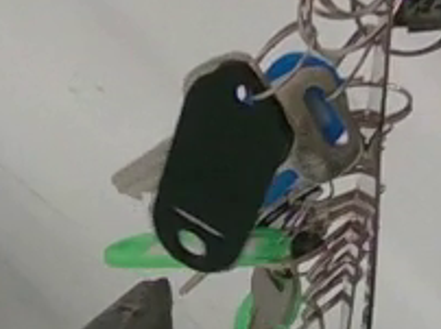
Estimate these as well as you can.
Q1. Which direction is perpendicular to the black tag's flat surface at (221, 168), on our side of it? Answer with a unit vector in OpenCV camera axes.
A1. [-0.26, 0.22, -0.94]

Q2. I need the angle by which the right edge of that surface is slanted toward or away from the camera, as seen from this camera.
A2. 15 degrees toward.

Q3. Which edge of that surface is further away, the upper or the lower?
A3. Lower.

